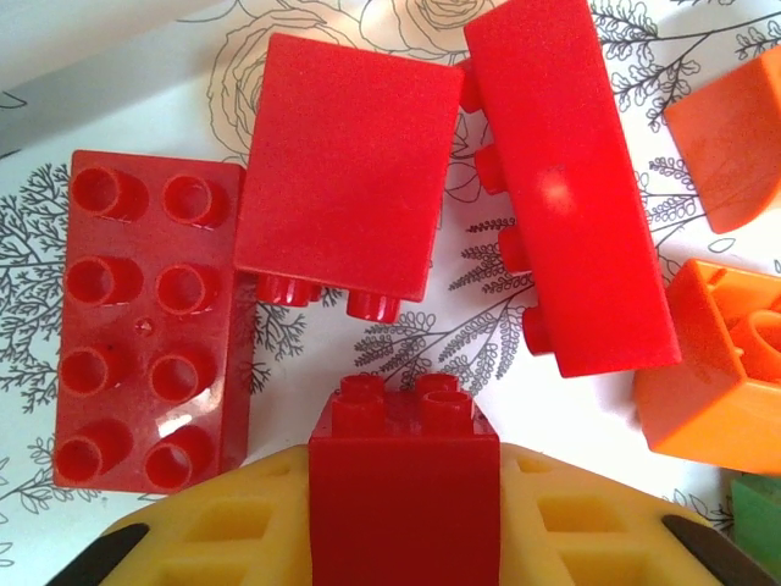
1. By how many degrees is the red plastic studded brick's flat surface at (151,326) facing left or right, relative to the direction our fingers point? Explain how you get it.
Normal (right, down, forward): [0.03, 0.05, -1.00]
Fingers: [0.01, -0.43, 0.90]
Result: Right by 3°
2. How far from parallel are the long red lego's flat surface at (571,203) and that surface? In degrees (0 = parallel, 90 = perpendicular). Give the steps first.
Normal (right, down, forward): [-0.31, 0.12, -0.94]
Other normal: [0.03, 0.05, -1.00]
Result: 21°
